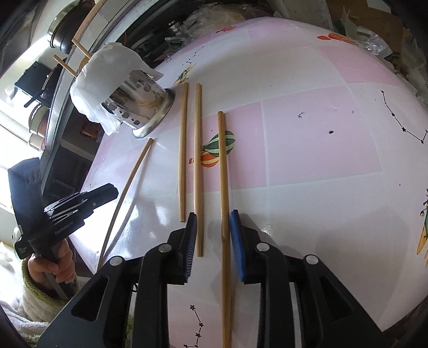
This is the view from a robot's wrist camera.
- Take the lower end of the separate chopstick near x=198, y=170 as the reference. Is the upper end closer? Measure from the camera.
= no
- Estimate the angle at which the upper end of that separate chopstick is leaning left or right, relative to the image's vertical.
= left by 1 degree
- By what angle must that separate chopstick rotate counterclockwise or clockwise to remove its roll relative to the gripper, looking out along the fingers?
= turn it clockwise by 4 degrees
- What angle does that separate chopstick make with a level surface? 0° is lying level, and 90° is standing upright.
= 1 degree
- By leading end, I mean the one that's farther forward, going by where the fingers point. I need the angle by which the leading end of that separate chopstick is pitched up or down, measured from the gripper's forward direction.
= up by 50 degrees
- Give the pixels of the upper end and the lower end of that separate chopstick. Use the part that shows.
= x=198, y=83 and x=200, y=256
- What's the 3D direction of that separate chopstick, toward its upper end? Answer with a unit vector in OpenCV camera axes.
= (-0.06, -0.89, 0.44)
